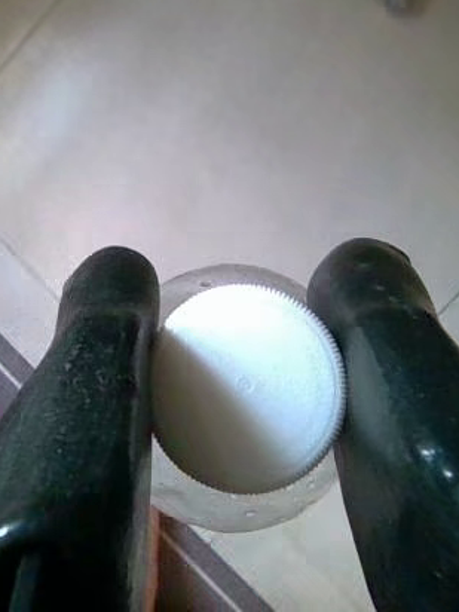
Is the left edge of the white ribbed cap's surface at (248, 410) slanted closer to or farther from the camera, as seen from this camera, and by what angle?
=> farther by 4 degrees
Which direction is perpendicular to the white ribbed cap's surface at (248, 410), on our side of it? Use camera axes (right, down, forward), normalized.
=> [-0.09, 0.01, -1.00]
